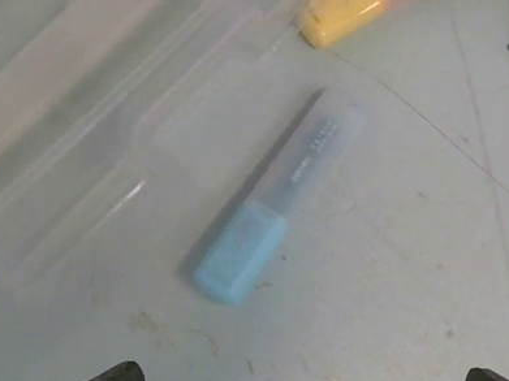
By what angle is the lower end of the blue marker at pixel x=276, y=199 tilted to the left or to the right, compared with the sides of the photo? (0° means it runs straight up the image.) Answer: to the left by 35 degrees
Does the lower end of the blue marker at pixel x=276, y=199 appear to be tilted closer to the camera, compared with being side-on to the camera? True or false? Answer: true
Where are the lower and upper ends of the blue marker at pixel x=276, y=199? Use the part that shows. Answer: x=209, y=296 and x=347, y=97
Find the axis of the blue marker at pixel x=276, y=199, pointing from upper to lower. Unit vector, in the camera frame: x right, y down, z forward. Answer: x=-0.54, y=0.74, z=-0.39
